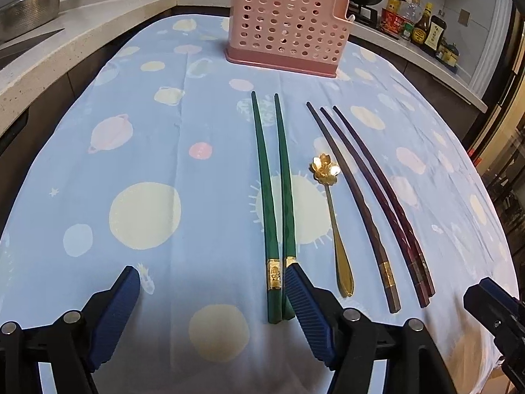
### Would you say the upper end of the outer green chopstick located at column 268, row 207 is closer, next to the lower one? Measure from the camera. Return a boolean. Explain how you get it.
Ends: upper column 252, row 91; lower column 275, row 323
Axis, lower to upper (right, down, forward): (-0.07, -0.81, 0.58)
Result: False

